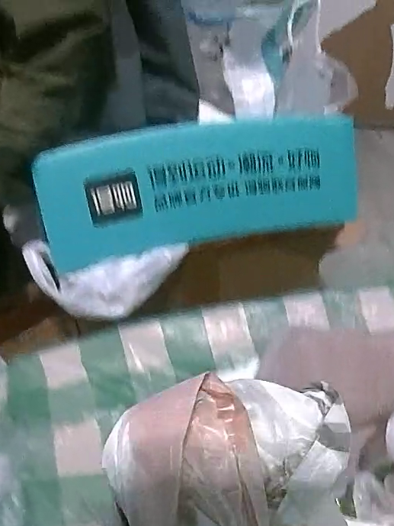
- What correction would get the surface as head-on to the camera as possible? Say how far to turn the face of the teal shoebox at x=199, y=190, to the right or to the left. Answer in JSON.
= {"turn": "left", "degrees": 15}
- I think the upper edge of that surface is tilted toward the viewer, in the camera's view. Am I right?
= yes
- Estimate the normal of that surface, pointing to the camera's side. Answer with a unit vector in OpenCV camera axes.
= x=0.25, y=0.28, z=-0.93
